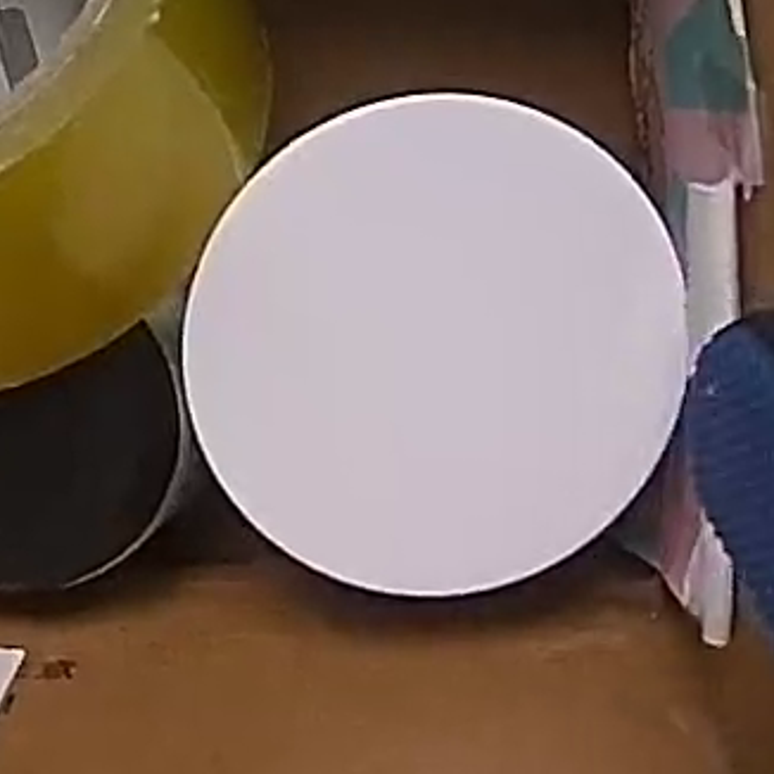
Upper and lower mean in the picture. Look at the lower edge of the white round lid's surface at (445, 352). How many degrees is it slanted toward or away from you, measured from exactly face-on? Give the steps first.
Normal (right, down, forward): [-0.03, 0.14, -0.99]
Result: Away by 7 degrees

